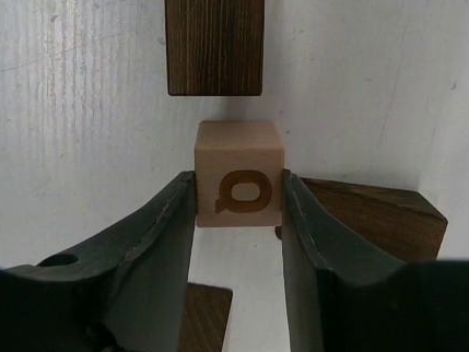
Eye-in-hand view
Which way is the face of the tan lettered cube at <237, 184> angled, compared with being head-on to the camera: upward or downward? down
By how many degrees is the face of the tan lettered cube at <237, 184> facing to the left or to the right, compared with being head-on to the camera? right by 4°
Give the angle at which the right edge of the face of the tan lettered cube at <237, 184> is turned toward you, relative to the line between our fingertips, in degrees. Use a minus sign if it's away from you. -6
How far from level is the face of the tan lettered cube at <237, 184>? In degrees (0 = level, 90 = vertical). 0°
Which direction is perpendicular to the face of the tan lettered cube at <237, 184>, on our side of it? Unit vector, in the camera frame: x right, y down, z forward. (0.05, 0.38, -0.92)
